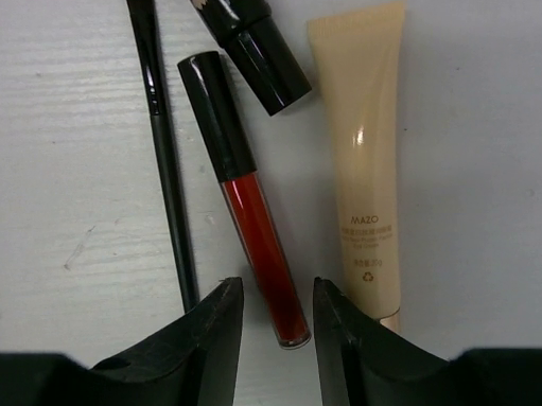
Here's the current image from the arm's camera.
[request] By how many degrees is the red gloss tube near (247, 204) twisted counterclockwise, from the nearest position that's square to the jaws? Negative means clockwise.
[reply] 20
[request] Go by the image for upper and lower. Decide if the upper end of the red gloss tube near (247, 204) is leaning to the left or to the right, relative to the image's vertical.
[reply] Left.
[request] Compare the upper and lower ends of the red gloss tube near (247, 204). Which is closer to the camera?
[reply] Upper.
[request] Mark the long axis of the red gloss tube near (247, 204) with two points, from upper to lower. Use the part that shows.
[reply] (195, 55) and (298, 346)
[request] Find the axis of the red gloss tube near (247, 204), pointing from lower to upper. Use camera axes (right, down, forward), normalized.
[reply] [-0.31, -0.92, -0.23]
